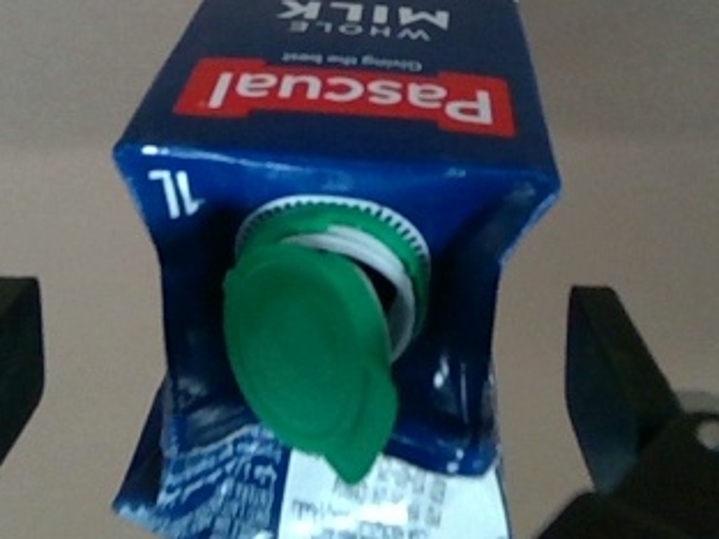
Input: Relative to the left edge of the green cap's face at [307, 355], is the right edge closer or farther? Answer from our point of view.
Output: closer
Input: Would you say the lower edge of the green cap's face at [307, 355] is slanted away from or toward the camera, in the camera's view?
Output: away from the camera
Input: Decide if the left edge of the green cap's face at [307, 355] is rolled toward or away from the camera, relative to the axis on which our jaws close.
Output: away from the camera
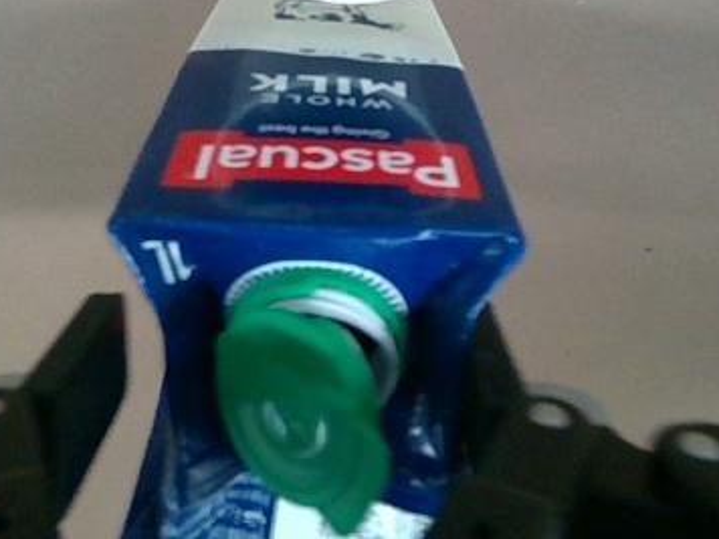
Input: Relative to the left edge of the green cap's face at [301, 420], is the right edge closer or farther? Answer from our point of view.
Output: closer
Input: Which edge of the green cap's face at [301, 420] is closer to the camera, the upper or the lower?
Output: the upper edge
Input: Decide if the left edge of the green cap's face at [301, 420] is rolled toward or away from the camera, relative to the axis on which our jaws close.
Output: away from the camera
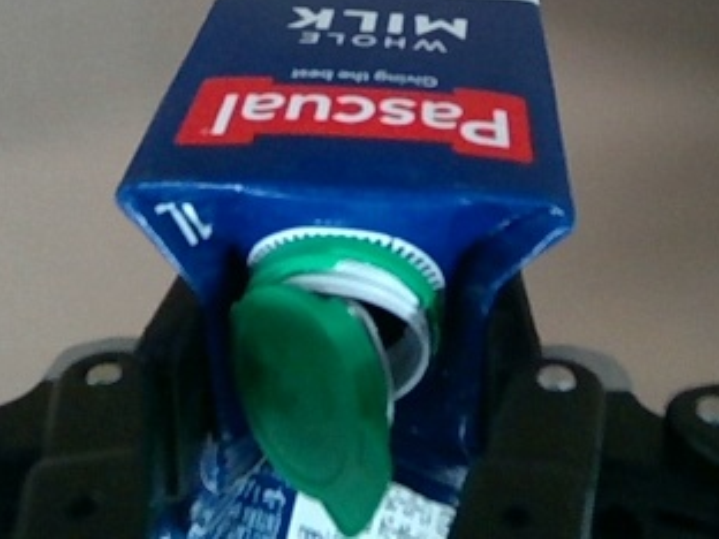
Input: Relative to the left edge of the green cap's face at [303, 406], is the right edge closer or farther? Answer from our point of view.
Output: closer
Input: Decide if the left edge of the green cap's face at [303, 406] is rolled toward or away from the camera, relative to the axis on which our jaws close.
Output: away from the camera
